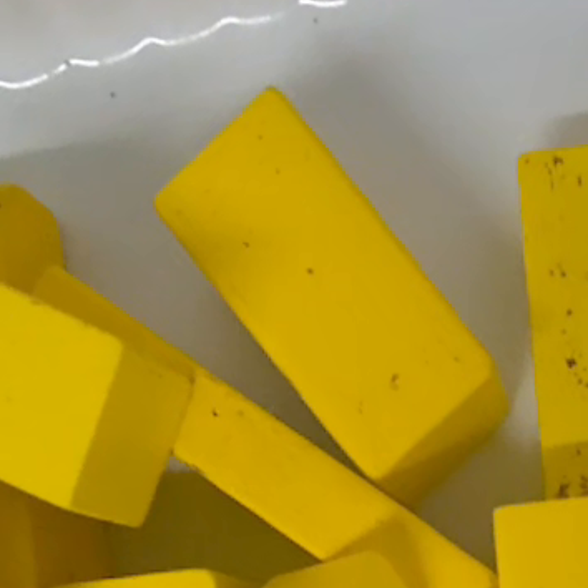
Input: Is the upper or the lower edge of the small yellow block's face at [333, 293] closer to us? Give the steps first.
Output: Normal (right, down, forward): x=-0.28, y=-0.28, z=-0.92
Result: Lower.
